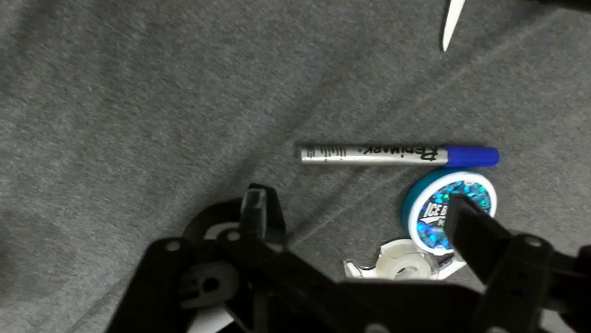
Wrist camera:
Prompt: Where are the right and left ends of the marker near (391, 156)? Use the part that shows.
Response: (499, 157) and (298, 154)

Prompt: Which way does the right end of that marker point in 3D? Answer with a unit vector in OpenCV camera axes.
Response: x=0.99, y=0.01, z=0.15

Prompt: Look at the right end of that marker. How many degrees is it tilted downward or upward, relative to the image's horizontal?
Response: down by 1 deg

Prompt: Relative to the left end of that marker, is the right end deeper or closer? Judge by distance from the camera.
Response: deeper

